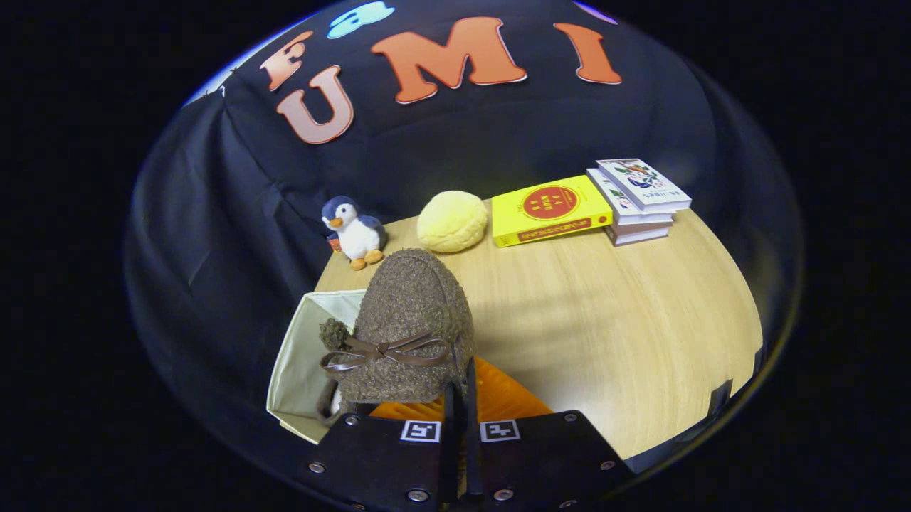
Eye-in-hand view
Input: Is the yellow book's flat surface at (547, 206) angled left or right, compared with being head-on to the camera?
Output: left
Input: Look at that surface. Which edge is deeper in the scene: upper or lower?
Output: the upper edge
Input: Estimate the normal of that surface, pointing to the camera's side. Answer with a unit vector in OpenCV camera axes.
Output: x=-0.43, y=-0.62, z=-0.65
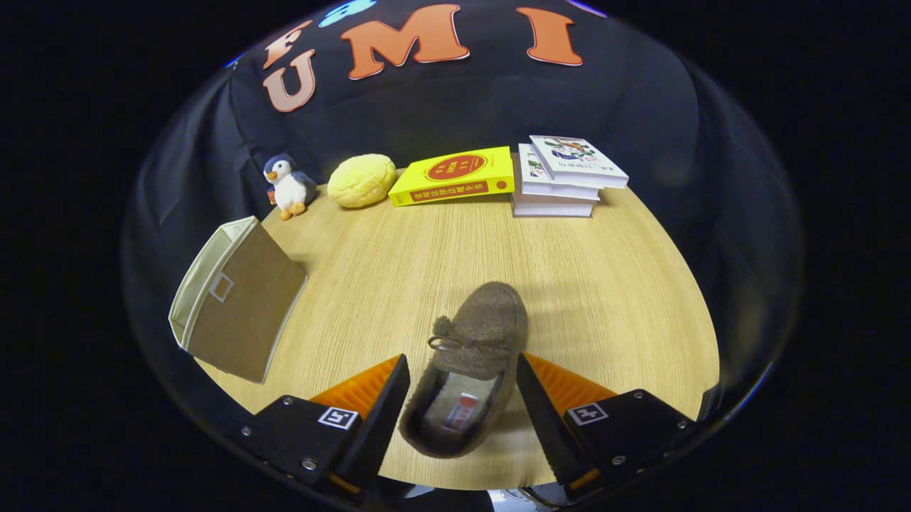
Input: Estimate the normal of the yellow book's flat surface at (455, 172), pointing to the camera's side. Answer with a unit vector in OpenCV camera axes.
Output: x=-0.28, y=-0.62, z=-0.73
